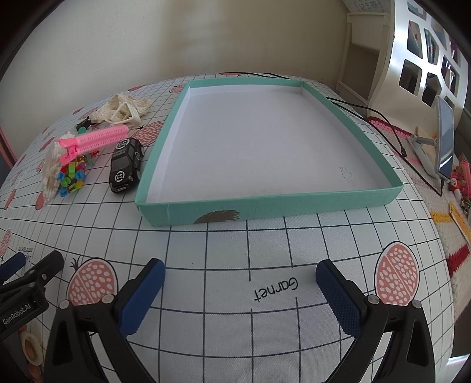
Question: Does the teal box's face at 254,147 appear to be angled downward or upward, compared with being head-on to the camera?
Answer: Up

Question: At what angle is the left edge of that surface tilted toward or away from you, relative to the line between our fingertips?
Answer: 0°

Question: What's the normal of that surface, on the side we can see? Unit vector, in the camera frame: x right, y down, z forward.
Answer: [-0.02, -0.64, -0.77]

